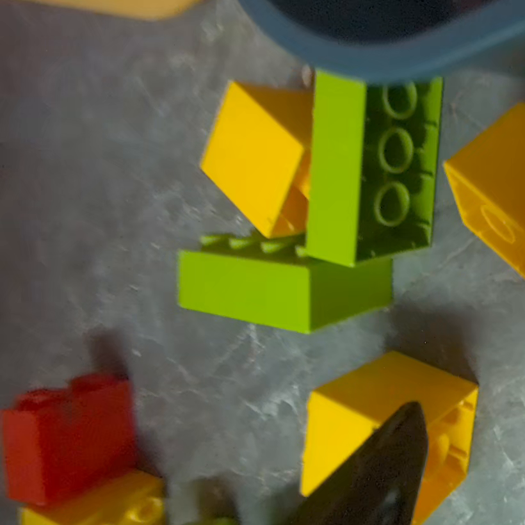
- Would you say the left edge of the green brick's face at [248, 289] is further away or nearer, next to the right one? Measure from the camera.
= Further away
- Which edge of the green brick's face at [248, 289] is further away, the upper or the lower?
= The lower edge
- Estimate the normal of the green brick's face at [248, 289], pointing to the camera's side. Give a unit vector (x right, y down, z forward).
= [-0.84, 0.15, -0.52]
